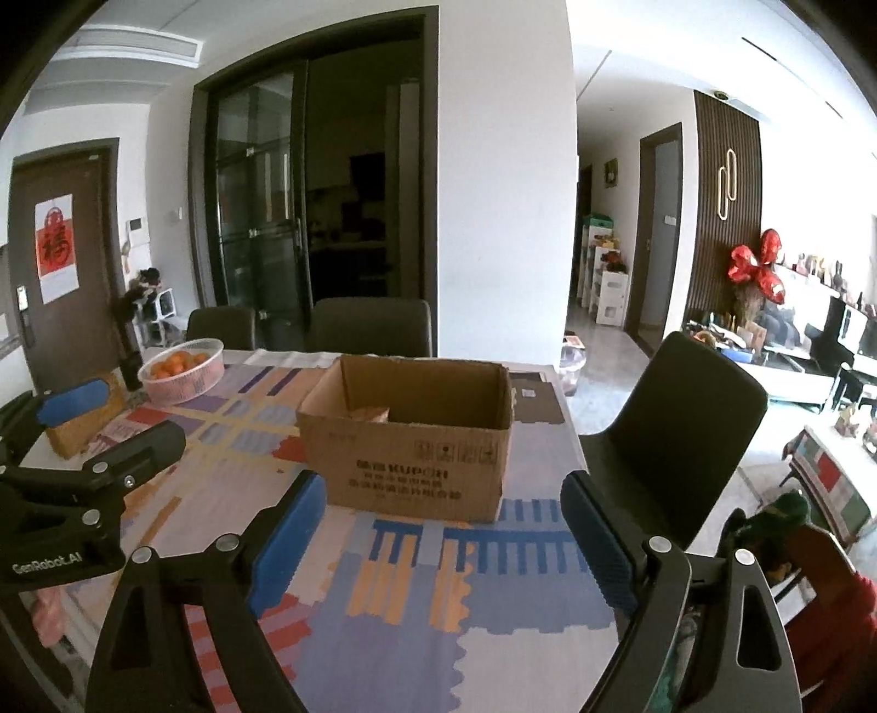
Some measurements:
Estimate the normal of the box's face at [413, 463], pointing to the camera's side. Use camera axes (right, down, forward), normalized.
[-0.14, 0.44, -0.89]
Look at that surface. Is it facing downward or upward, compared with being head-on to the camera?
down
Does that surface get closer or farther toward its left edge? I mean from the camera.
farther
